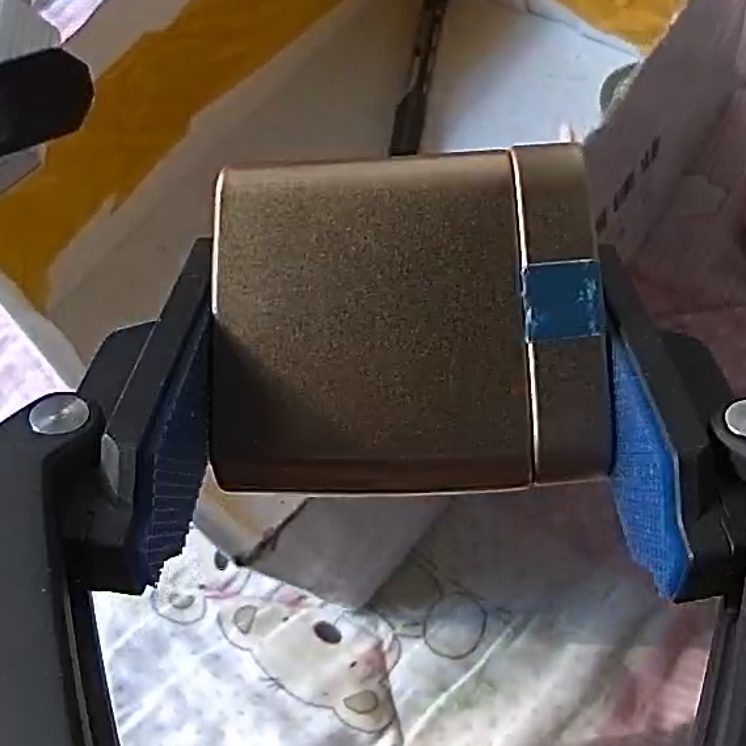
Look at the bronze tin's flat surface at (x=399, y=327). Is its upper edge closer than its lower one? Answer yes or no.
no
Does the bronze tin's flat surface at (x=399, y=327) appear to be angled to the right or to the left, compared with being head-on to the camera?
to the left
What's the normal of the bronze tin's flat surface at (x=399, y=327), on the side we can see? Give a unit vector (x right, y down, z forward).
(-0.17, -0.14, -0.98)
